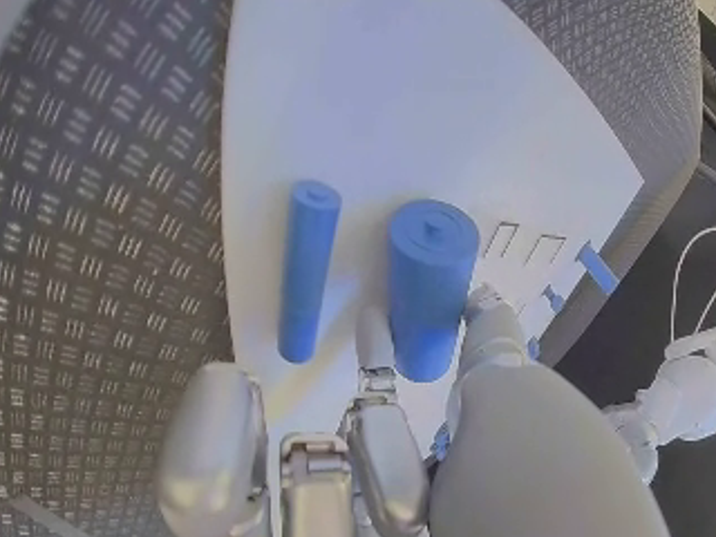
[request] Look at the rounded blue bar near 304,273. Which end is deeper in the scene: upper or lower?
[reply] lower
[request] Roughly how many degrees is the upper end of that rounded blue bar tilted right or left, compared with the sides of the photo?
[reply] right by 7 degrees
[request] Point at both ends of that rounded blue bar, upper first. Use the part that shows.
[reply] 318,182 and 295,363
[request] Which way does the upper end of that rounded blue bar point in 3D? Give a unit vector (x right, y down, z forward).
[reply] (0.24, -0.81, -0.53)
